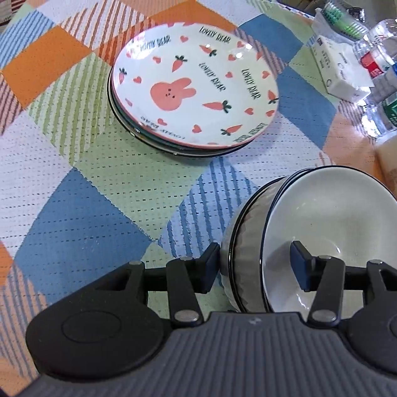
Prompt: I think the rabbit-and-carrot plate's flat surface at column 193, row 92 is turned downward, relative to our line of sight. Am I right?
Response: No

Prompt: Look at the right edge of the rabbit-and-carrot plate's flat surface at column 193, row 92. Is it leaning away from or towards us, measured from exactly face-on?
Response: Away

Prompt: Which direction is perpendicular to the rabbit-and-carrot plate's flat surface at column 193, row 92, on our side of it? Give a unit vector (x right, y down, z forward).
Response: [0.23, -0.25, -0.94]

